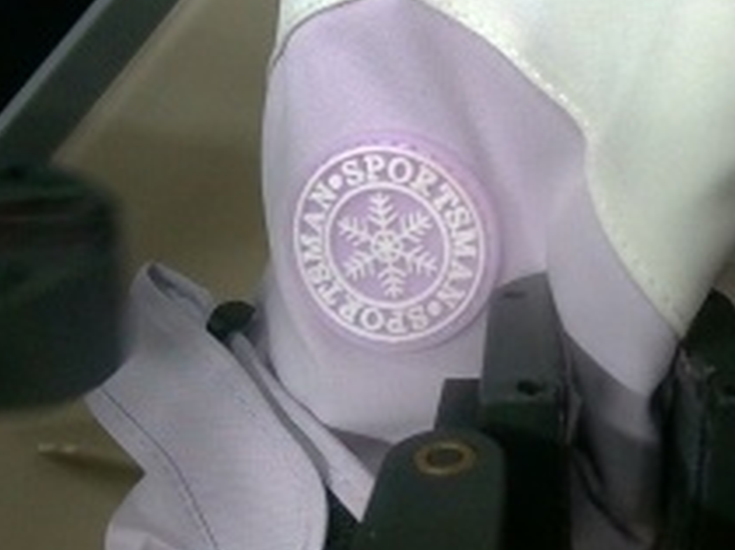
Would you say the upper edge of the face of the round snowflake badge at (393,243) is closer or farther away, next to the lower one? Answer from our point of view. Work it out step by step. Normal (right, down, forward): (-0.29, 0.18, -0.94)
Result: closer
